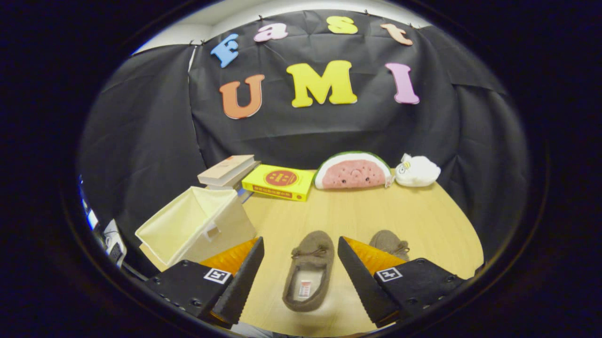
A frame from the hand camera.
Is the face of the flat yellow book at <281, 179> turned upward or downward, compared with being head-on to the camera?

up

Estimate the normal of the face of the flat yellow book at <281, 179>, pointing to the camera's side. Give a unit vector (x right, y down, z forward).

[0.04, -0.87, -0.49]

